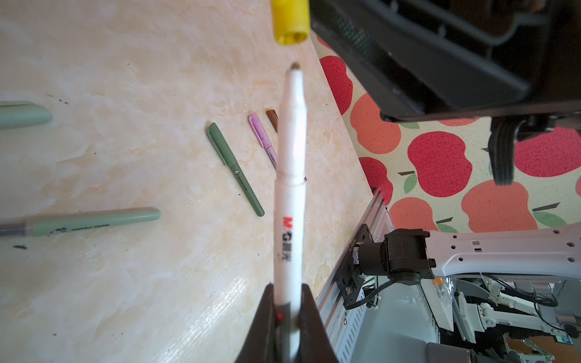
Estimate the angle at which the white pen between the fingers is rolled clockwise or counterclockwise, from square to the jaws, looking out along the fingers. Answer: Clockwise by 2 deg
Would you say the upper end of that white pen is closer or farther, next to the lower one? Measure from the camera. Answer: Closer
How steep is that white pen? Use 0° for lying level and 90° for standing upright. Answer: 26 deg
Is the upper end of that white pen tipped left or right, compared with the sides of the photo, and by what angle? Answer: Right by 2 deg
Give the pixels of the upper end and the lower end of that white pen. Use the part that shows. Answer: (294, 62) and (284, 362)
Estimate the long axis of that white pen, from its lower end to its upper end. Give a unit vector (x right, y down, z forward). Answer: x=0.03, y=-0.97, z=-0.26
